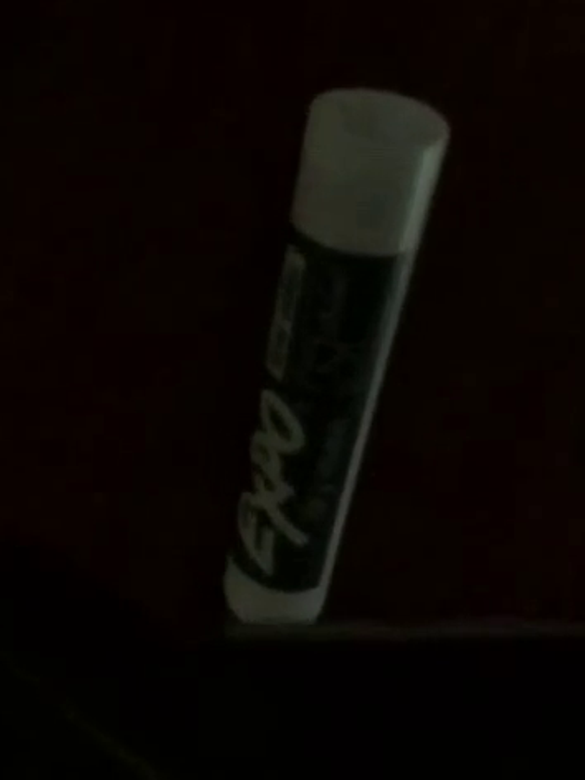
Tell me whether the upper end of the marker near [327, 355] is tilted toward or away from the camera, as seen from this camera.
Toward
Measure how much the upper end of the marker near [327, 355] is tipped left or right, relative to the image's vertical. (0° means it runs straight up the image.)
Right by 11 degrees
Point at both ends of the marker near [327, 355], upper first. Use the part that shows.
[381, 91] and [272, 629]
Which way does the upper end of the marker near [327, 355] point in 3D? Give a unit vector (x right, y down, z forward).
[0.17, -0.82, -0.55]
